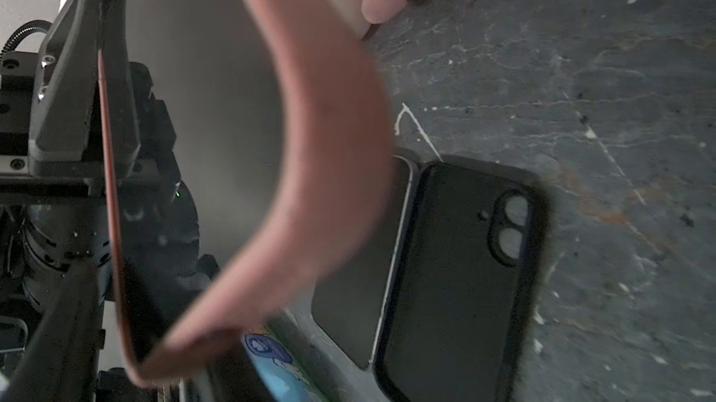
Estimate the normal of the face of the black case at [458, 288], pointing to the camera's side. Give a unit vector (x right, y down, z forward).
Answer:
[-0.74, -0.18, -0.65]
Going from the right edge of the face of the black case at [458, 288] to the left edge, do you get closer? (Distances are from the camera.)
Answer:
no
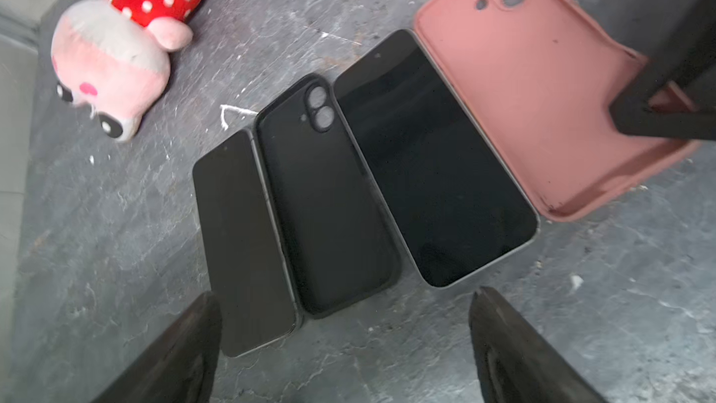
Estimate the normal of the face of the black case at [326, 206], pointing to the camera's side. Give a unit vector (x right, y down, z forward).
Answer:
[-0.41, -0.09, -0.91]
